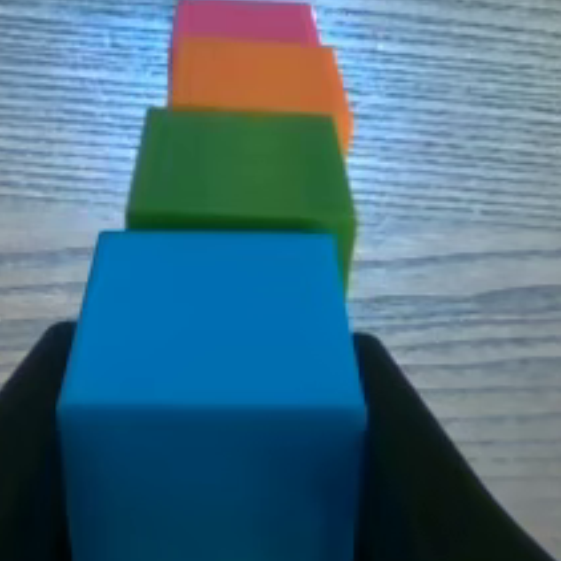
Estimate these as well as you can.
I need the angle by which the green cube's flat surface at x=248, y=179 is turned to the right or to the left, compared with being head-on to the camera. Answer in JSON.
{"direction": "right", "degrees": 3}
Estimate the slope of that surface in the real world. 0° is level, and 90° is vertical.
82°
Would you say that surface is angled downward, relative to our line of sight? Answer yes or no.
no
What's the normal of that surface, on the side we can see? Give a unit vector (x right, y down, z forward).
[0.05, -0.73, -0.68]
